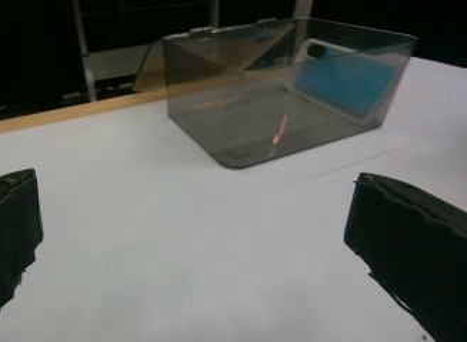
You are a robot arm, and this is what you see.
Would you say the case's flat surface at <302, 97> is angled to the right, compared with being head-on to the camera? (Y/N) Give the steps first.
Normal (right, down, forward): [0.53, 0.53, -0.67]
Result: Y
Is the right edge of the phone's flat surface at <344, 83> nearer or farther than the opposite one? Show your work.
Normal (right, down, forward): [0.54, 0.52, -0.66]
Result: Farther
